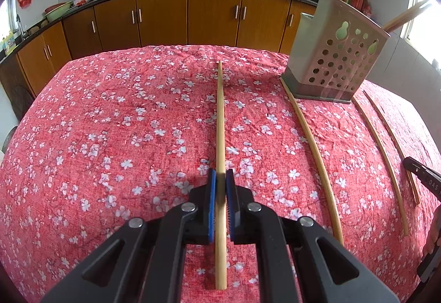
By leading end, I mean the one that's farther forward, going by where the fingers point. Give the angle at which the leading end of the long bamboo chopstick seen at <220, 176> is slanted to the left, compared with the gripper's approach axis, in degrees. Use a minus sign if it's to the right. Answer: 0
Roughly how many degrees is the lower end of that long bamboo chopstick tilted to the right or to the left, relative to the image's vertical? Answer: 0 deg
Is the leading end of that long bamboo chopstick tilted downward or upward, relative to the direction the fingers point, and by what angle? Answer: 37 deg up
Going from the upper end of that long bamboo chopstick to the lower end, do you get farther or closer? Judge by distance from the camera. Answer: Closer
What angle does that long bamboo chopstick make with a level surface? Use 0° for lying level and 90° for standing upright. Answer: 0 deg
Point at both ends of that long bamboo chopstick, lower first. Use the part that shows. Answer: <220, 289> and <220, 60>
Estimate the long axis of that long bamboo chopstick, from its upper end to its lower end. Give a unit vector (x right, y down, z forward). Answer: x=0.00, y=0.85, z=-0.53
